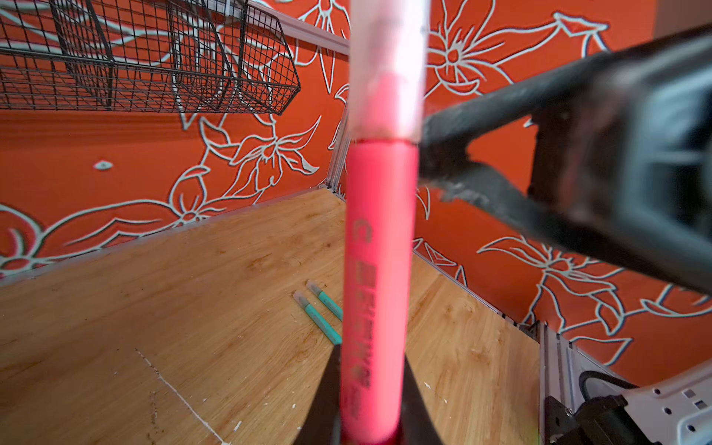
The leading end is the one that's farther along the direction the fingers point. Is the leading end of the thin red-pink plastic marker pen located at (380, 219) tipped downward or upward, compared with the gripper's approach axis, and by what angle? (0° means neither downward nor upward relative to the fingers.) Upward by 74 degrees
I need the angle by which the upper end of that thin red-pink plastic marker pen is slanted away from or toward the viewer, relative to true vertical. Away from the viewer by 16 degrees
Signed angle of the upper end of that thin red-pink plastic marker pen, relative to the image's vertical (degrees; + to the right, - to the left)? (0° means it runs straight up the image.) 3
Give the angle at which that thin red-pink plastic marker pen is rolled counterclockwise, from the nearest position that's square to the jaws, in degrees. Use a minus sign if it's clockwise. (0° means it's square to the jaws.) -2
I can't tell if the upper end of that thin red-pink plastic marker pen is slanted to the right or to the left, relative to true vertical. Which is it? To the left
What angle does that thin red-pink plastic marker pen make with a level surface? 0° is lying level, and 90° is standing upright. 64 degrees
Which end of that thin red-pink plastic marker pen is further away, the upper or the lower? The lower end
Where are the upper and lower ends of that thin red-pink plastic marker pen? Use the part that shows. (390, 0) and (369, 444)
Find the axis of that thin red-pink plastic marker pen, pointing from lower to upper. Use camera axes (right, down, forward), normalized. x=0.03, y=-0.98, z=-0.22
